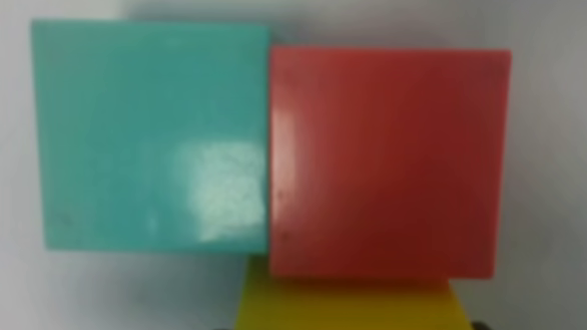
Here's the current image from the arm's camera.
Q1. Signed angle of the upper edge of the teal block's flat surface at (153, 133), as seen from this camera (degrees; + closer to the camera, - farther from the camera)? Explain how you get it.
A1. Normal (right, down, forward): x=-0.06, y=0.09, z=-0.99
Result: 2

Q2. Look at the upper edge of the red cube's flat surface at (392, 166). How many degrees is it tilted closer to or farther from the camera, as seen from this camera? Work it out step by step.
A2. Normal (right, down, forward): x=-0.06, y=0.11, z=-0.99
Result: Closer to the camera by 6°

